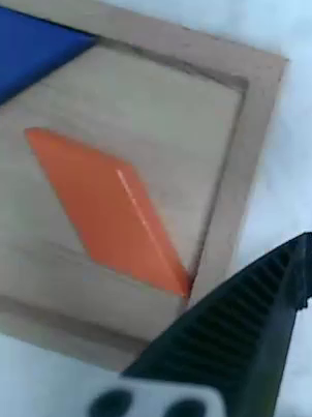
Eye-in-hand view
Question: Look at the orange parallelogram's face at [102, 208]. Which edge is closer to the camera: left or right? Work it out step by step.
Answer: Normal (right, down, forward): x=-0.51, y=0.28, z=-0.81
Result: The right edge

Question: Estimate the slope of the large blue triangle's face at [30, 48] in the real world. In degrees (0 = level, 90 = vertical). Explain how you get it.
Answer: Normal (right, down, forward): x=-0.43, y=0.25, z=-0.87
Up: x=-0.42, y=0.25, z=-0.87
Result: 0°

